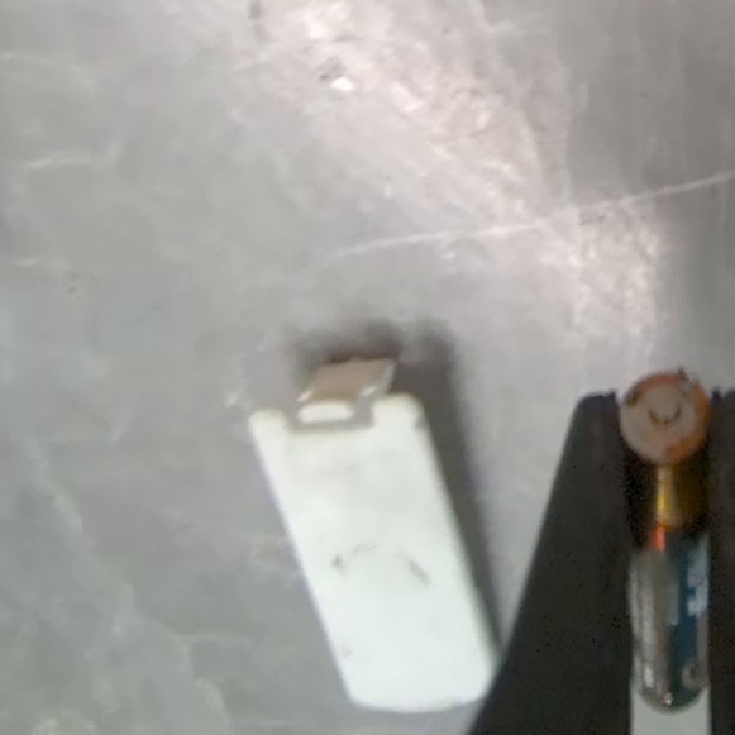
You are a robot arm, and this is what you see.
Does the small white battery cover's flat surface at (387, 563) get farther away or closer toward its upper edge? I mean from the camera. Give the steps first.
Normal (right, down, forward): x=-0.29, y=0.68, z=-0.67
Result: closer
